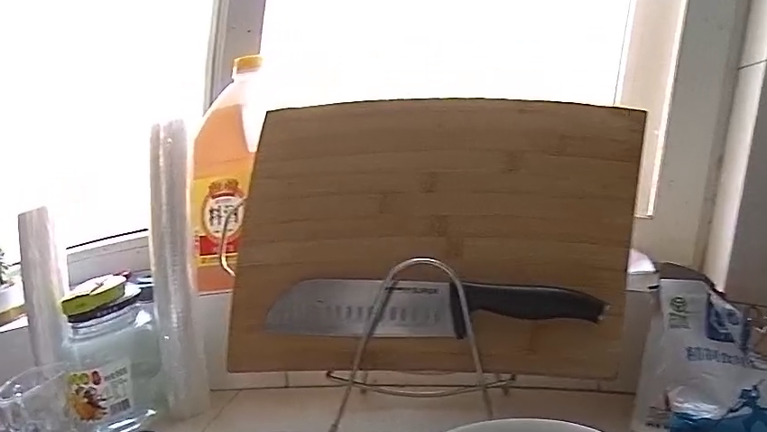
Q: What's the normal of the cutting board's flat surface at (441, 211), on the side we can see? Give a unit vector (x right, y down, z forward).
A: x=-0.24, y=-0.27, z=-0.93
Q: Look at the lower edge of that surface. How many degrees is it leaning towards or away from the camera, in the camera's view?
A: Towards by 16°.
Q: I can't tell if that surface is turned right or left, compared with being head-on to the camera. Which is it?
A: Left.
